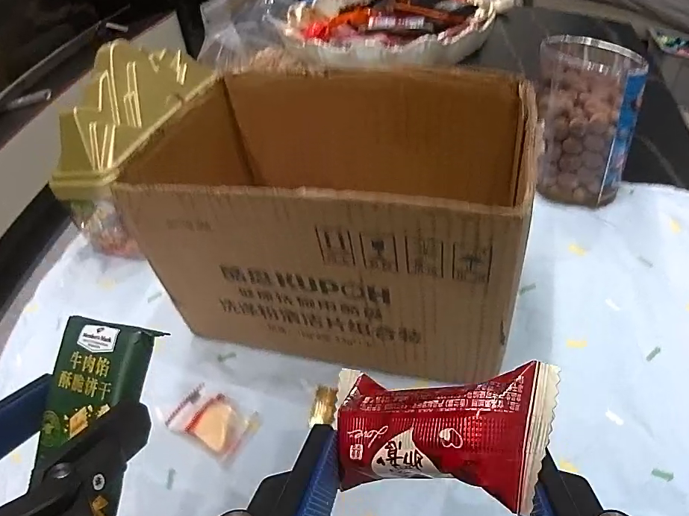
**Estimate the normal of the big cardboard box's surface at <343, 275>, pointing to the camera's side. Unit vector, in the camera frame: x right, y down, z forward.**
[-0.31, 0.71, -0.63]

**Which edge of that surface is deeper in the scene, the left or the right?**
Left

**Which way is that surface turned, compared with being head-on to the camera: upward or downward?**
Down

